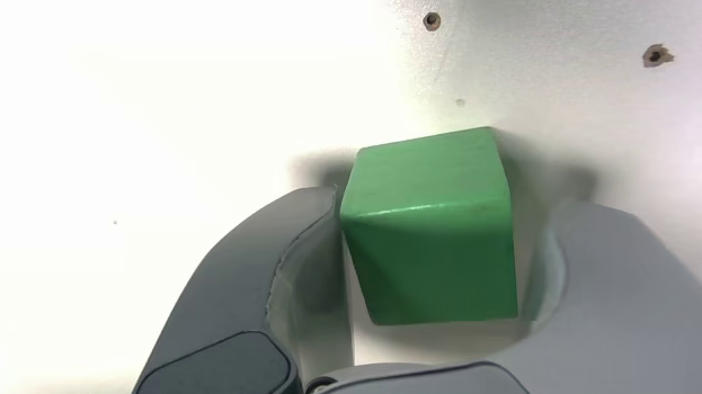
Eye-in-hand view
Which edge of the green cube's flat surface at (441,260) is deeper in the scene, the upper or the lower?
Lower.
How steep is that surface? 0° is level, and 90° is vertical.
2 deg.
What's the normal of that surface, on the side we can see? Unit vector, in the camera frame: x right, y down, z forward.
(-0.16, 0.47, -0.87)
